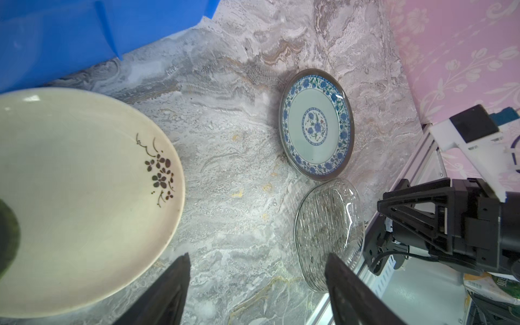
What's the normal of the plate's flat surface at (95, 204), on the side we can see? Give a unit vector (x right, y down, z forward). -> (0.49, -0.01, -0.87)
